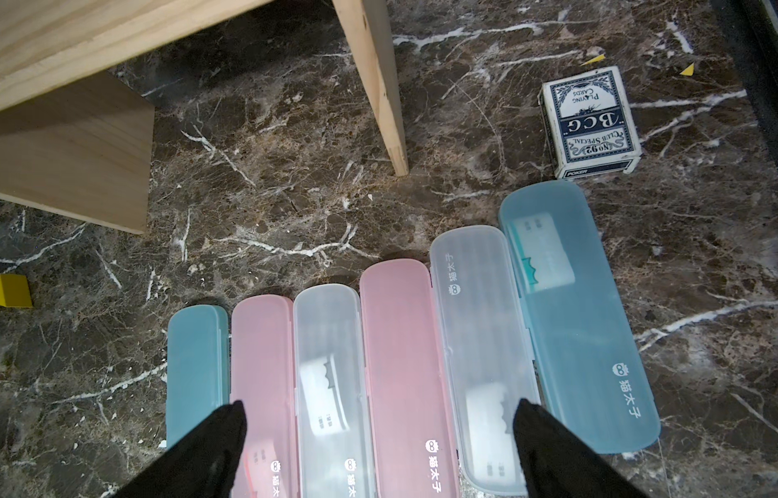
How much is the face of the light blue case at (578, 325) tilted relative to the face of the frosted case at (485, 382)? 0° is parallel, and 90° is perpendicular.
1 degree
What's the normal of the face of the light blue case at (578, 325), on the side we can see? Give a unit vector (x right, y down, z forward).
x=-0.22, y=-0.22, z=-0.95
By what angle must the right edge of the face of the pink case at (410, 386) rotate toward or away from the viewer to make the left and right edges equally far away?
turn it 9 degrees away from the viewer
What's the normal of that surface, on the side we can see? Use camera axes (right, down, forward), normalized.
x=-0.21, y=-0.23, z=-0.95
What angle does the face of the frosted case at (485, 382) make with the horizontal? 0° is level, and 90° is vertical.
1 degree
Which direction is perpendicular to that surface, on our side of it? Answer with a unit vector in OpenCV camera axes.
x=-0.21, y=-0.22, z=-0.95
